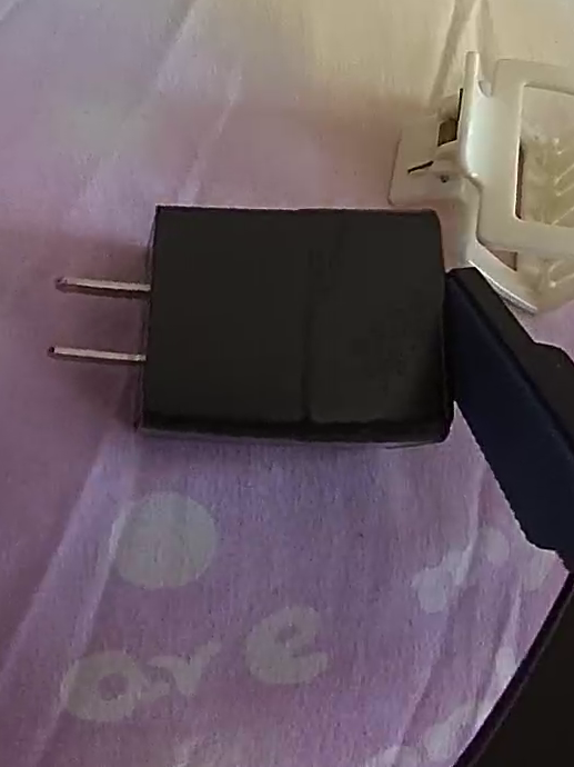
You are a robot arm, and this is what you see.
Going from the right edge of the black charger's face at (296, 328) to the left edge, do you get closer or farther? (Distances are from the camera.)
Closer.
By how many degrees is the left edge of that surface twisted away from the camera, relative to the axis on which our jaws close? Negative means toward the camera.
1
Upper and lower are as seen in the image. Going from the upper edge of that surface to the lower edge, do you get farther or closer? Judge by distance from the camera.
Closer.
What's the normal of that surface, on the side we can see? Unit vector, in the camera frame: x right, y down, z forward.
[0.15, -0.14, -0.98]
